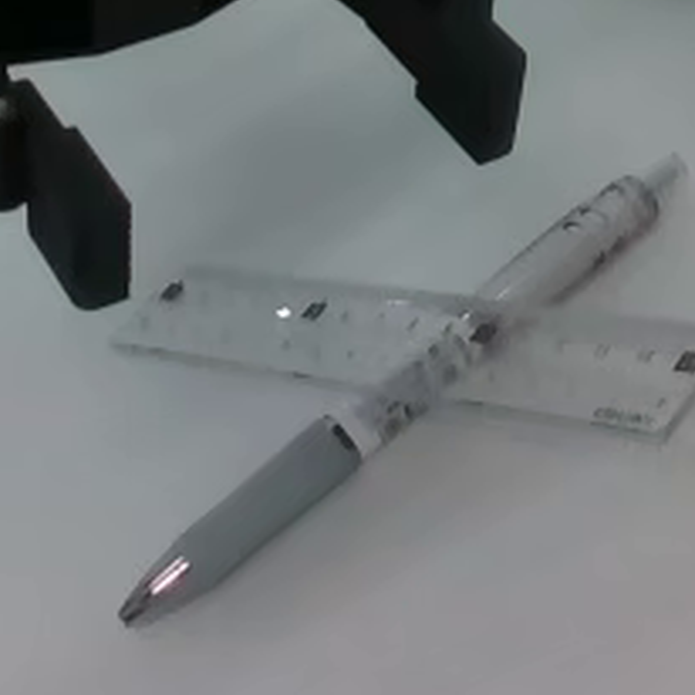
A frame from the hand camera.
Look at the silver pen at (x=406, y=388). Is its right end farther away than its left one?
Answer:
yes
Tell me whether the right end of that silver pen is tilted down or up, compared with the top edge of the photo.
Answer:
up
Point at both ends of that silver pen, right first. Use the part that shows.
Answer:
(x=680, y=160) and (x=124, y=624)
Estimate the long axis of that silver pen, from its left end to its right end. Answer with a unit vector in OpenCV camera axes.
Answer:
(0.76, -0.61, 0.24)
